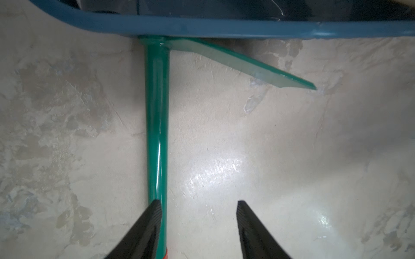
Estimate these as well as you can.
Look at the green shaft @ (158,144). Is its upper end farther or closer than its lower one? Closer.
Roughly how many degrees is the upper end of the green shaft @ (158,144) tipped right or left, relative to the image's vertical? Left by 2 degrees.
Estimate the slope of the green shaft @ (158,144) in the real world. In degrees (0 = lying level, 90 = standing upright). 2 degrees.
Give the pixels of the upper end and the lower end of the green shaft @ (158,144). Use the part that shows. (153,43) and (163,258)
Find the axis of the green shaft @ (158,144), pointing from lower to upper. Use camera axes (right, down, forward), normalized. x=0.05, y=-0.96, z=-0.29
